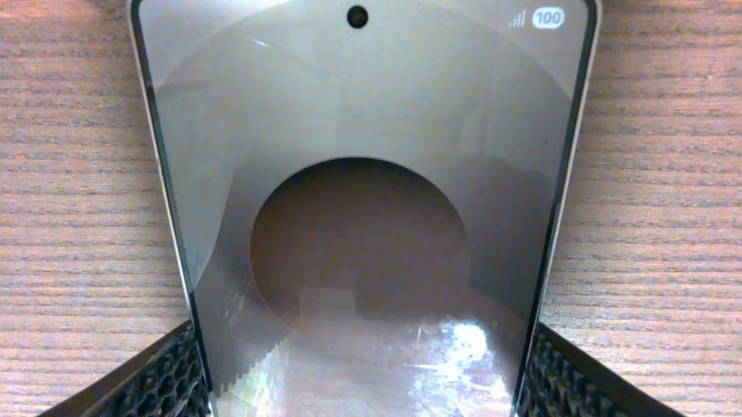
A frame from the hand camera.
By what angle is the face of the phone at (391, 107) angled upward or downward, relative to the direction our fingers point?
Down by 1 deg

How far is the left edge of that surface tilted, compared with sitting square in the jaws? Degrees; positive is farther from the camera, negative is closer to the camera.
-1

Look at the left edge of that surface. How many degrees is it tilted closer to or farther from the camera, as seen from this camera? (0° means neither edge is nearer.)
Closer by 4 deg

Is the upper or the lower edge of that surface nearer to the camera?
Upper

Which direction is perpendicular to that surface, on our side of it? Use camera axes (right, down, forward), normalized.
(0.01, 0.46, -0.89)

